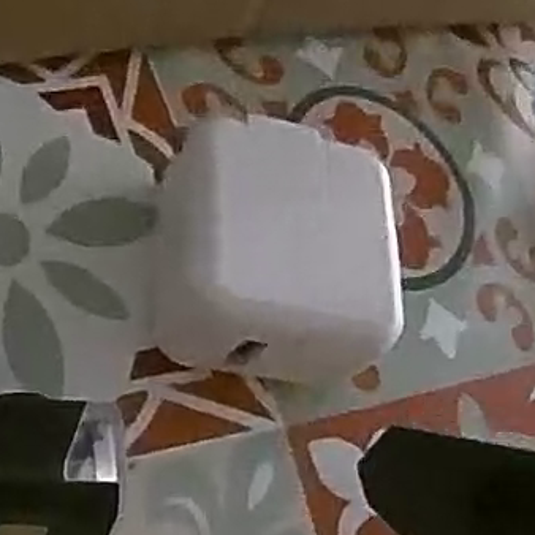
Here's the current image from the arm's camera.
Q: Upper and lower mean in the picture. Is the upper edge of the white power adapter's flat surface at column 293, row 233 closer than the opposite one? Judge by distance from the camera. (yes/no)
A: no
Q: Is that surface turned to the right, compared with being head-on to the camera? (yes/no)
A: yes
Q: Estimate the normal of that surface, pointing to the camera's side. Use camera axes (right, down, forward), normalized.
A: x=0.40, y=-0.40, z=-0.82
